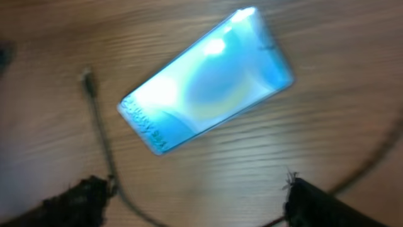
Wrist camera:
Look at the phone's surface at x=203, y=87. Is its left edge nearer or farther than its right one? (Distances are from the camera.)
Farther

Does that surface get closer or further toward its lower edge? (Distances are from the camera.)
Further

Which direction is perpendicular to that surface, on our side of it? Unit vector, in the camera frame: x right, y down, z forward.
(-0.17, 0.35, -0.92)

